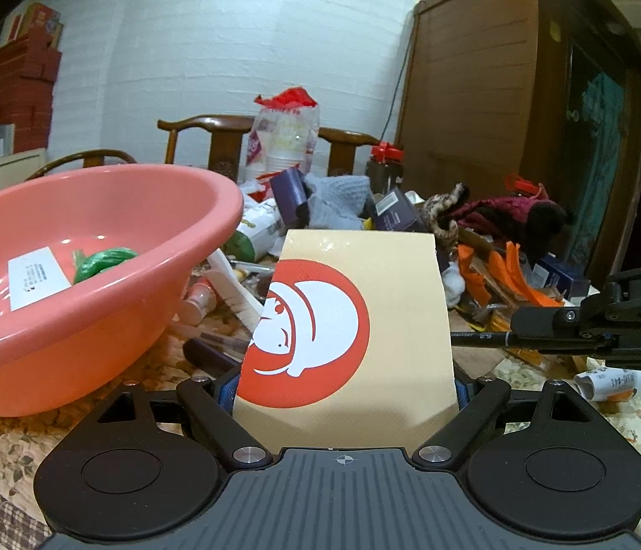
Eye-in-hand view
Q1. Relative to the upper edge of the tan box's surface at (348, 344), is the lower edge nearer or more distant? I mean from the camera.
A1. nearer

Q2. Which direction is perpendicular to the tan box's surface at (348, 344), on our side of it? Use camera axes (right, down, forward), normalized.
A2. x=-0.06, y=-0.58, z=-0.81

